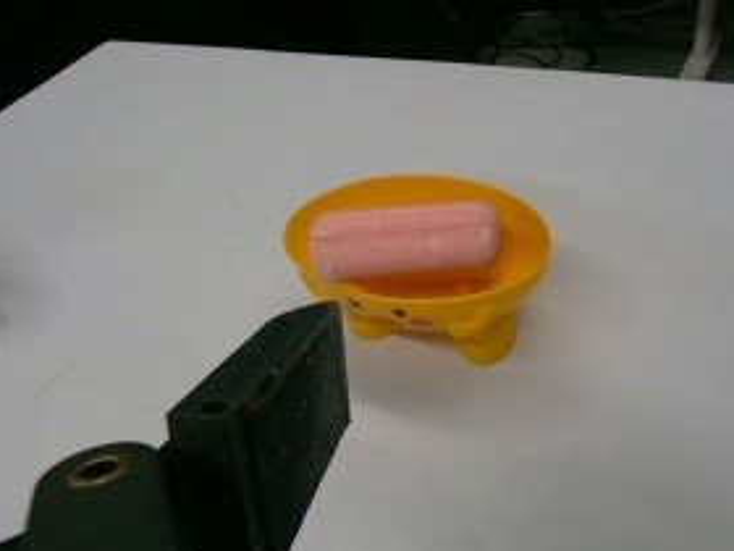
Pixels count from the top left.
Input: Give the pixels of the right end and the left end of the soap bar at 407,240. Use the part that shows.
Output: 498,229 and 311,252
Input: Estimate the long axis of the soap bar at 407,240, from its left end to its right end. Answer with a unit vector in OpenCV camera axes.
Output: x=0.95, y=-0.12, z=-0.29
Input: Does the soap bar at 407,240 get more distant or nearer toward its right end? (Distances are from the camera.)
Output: Nearer.
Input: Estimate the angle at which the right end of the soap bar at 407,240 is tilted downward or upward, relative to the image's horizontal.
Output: 7° up.
